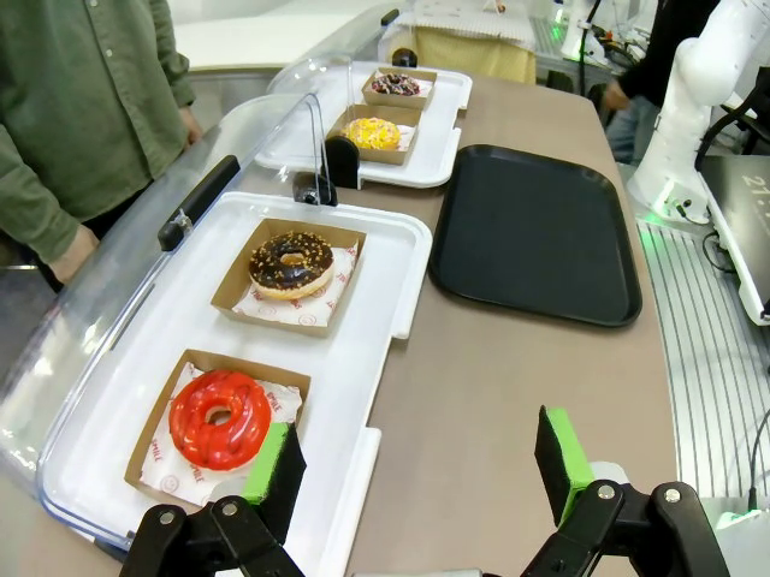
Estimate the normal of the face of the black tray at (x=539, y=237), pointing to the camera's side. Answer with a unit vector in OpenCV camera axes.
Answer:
(0.03, -0.67, -0.74)
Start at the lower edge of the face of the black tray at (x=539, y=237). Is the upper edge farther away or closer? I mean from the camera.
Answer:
farther away
